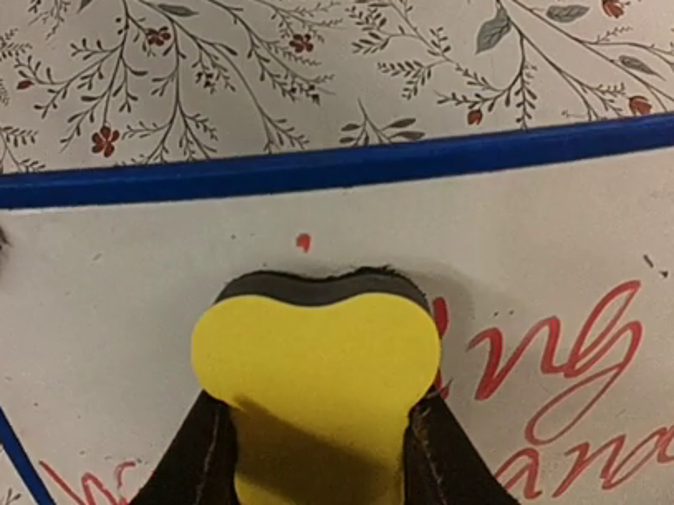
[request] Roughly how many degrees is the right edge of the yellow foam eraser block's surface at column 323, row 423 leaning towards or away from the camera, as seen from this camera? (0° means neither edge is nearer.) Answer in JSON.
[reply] {"direction": "towards", "degrees": 4}
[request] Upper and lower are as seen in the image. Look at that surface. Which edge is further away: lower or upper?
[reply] The lower edge.
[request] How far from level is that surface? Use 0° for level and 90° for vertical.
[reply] 40 deg.
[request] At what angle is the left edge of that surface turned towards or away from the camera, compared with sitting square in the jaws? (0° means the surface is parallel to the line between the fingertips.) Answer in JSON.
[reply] {"direction": "away", "degrees": 4}
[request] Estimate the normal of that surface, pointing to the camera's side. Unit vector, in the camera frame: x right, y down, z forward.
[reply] x=-0.03, y=0.39, z=-0.92
